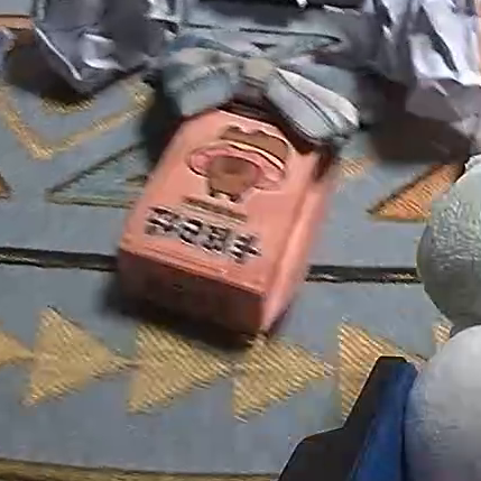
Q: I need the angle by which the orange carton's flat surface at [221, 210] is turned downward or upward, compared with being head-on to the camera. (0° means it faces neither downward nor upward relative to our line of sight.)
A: 40° up
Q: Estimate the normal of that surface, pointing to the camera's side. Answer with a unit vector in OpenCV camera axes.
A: (0.01, -0.60, -0.80)
